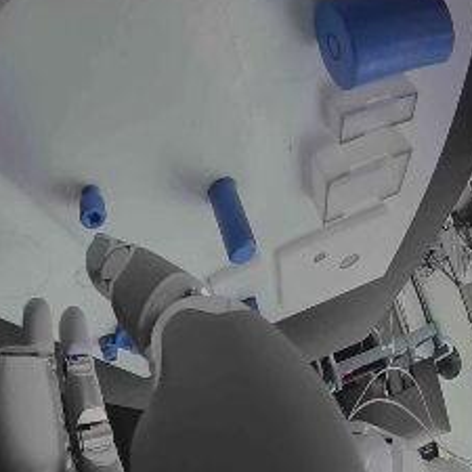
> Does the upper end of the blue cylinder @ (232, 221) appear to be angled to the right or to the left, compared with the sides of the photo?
To the left
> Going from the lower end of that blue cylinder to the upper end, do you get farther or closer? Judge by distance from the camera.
Farther
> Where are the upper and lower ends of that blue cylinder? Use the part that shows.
(218, 180) and (245, 261)
